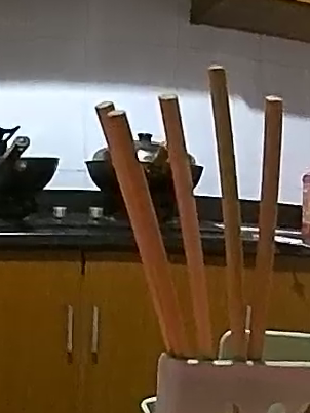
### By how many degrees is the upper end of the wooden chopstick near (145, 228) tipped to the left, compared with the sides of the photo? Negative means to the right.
15

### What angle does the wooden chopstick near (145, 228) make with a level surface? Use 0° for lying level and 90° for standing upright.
60 deg

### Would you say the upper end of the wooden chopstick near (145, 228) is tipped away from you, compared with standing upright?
no

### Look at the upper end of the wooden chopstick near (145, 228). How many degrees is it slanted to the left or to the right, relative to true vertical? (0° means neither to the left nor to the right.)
17 deg left

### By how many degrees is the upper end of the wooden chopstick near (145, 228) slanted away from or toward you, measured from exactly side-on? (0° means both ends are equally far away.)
28 deg toward

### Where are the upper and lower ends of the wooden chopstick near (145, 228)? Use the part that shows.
(108, 101) and (177, 357)

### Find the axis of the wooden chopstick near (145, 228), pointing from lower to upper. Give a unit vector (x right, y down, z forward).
x=-0.21, y=-0.88, z=-0.42

